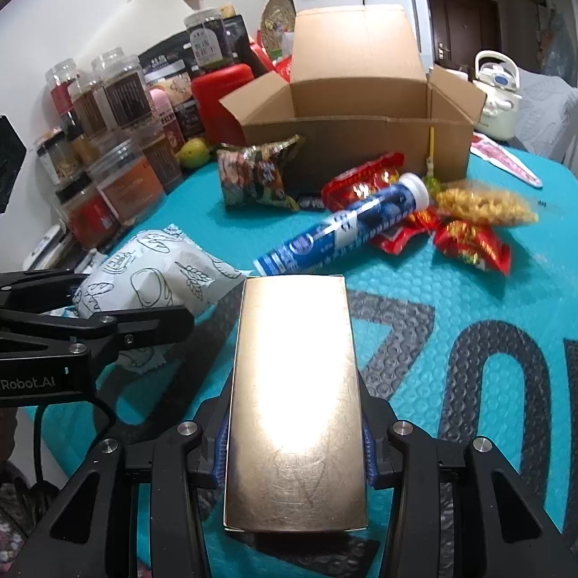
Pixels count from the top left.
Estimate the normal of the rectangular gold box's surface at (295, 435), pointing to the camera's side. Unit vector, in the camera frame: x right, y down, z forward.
x=-0.04, y=-0.64, z=-0.77

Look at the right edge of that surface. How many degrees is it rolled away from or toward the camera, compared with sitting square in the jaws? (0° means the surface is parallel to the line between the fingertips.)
2 degrees toward the camera

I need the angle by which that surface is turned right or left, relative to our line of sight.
1 degree left

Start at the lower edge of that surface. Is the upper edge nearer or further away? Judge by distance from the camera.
Further away

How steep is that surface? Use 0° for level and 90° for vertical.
8 degrees

